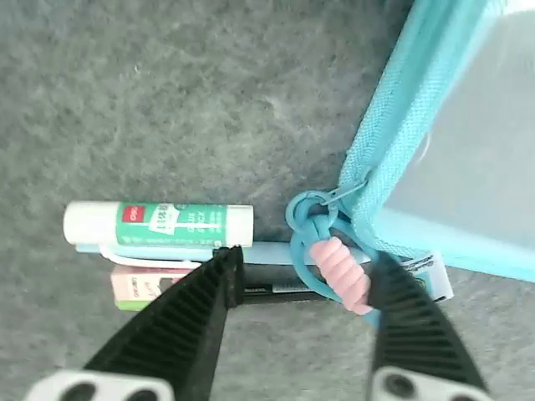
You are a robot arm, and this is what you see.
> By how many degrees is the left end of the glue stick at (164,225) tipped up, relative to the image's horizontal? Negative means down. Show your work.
Ends: left (63,223); right (252,227)
Result: 1
